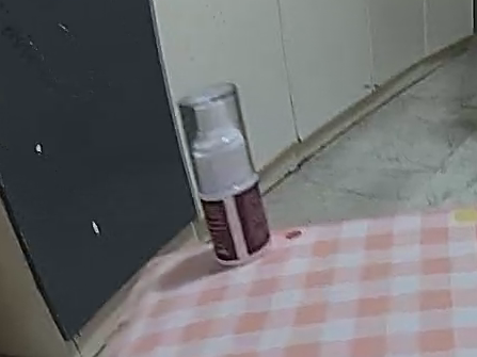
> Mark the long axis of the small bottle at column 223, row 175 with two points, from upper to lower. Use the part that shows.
column 203, row 89 and column 247, row 260
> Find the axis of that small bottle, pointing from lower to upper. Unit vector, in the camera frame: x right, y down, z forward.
[-0.28, -0.94, -0.19]
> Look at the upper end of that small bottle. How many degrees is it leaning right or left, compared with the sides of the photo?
left by 14°
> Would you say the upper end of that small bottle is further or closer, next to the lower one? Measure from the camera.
closer
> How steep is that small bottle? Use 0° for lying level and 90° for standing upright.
80°
